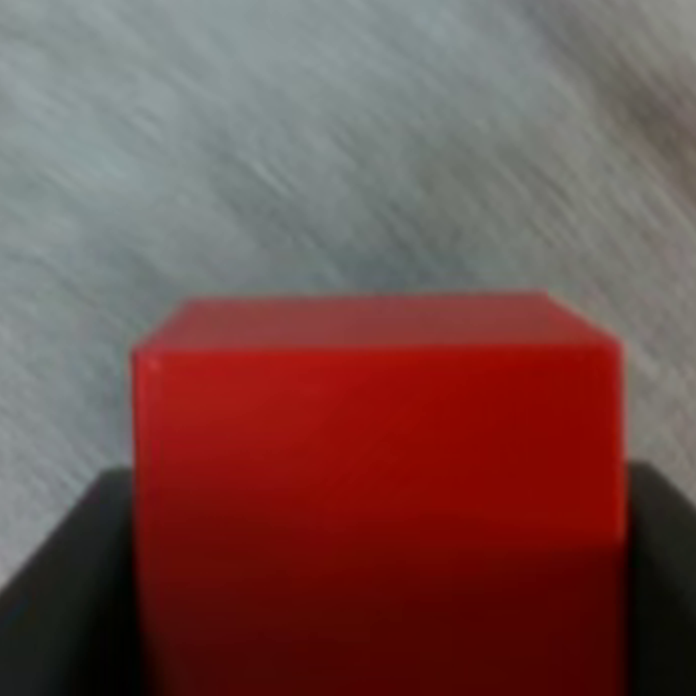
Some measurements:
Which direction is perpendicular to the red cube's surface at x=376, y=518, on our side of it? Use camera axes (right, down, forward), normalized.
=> x=0.06, y=0.08, z=-0.99
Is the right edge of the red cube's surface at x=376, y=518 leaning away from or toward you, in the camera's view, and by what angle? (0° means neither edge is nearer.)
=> away by 5 degrees
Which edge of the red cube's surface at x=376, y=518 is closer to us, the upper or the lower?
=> upper
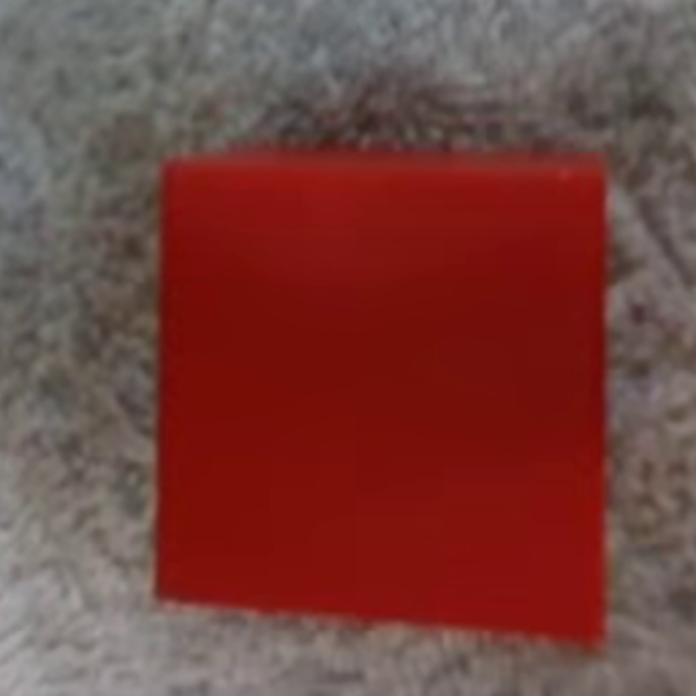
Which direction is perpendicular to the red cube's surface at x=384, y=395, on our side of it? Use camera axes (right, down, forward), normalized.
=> x=-0.15, y=0.12, z=-0.98
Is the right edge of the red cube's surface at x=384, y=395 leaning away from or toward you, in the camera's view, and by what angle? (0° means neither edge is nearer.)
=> toward by 7 degrees
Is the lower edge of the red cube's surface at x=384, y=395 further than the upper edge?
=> yep
